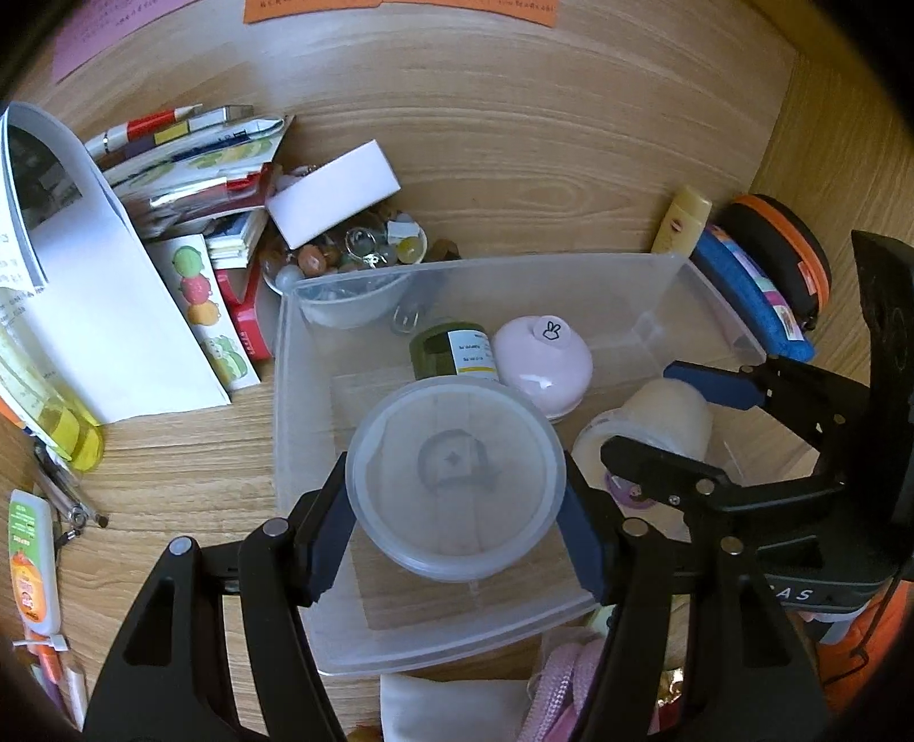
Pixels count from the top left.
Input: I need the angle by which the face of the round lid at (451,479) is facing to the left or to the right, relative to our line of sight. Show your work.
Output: Normal (right, down, forward): x=0.07, y=-0.57, z=-0.82
Result: 3° to the right
